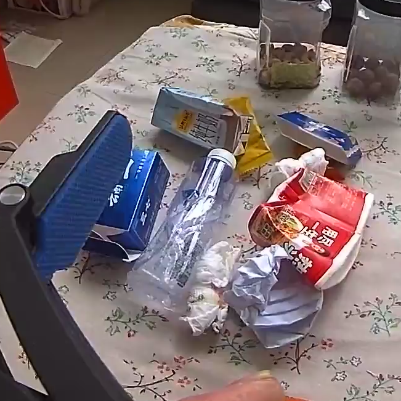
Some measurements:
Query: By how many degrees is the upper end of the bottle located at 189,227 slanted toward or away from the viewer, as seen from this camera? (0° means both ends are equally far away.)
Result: Away from the viewer by 36°
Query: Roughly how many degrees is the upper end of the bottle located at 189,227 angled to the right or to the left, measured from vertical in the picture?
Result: To the right by 27°
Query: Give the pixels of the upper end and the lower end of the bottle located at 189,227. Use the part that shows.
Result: 227,150 and 151,301
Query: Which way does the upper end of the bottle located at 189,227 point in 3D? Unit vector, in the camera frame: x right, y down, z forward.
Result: x=0.35, y=-0.70, z=0.63
